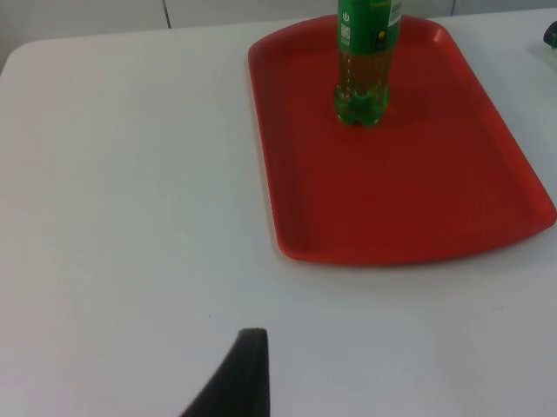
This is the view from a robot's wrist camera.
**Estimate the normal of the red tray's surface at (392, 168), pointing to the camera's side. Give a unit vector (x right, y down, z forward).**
[-0.04, -0.65, -0.75]

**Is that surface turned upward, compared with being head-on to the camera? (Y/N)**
Y

